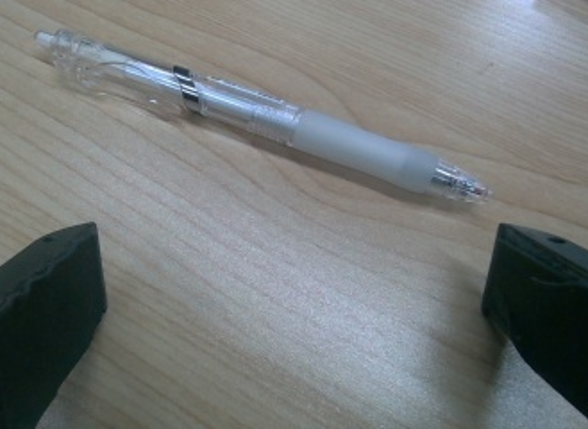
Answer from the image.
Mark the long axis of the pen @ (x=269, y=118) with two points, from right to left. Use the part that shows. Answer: (x=492, y=190) and (x=34, y=43)
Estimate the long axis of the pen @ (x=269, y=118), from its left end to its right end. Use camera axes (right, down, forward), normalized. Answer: x=0.93, y=0.35, z=-0.11
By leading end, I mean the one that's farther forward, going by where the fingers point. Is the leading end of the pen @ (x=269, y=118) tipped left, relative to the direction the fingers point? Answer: Yep
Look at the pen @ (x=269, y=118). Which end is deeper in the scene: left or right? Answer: The left end
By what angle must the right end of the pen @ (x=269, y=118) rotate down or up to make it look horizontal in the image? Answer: Turn it up by 18°
